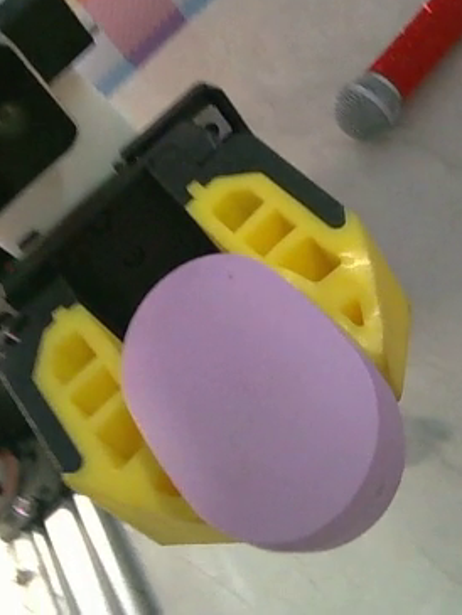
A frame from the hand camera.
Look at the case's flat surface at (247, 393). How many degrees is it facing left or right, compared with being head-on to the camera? left by 29°
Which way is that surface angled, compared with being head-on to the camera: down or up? up
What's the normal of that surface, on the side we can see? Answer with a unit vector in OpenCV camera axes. [-0.48, -0.39, -0.79]
